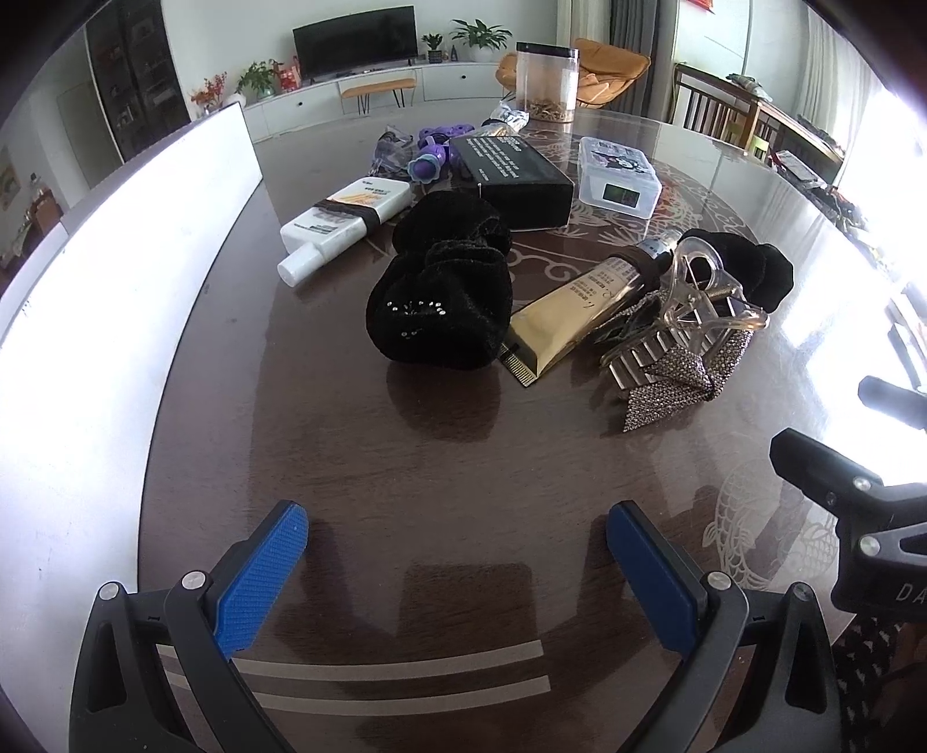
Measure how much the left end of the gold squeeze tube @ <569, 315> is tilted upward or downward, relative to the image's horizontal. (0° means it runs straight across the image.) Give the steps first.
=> Ends: left <505, 367>; right <632, 263>
Result: down by 39°
